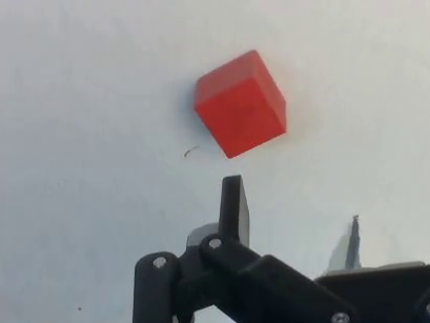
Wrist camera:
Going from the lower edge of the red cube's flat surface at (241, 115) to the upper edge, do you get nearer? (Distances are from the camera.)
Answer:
Yes
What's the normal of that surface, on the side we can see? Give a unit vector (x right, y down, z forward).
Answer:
x=-0.10, y=0.52, z=-0.85
